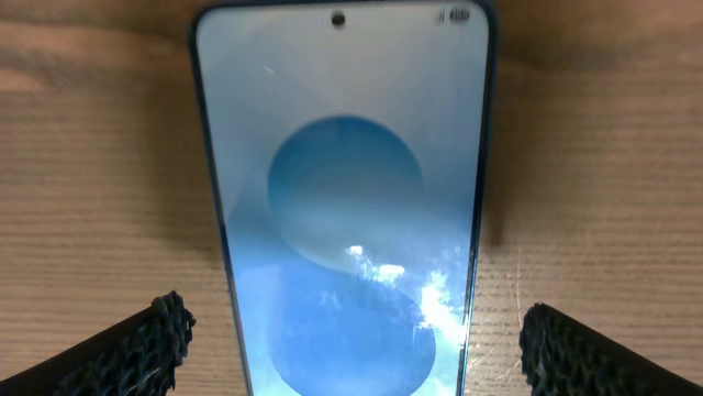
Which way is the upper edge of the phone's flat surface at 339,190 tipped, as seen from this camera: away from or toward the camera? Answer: Toward.
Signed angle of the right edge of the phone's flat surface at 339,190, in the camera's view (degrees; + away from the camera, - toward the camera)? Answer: -4
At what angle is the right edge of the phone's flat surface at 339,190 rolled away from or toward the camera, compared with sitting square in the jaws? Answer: Toward by 1°.
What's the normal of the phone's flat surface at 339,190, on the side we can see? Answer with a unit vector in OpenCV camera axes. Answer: [-0.03, 0.35, -0.94]
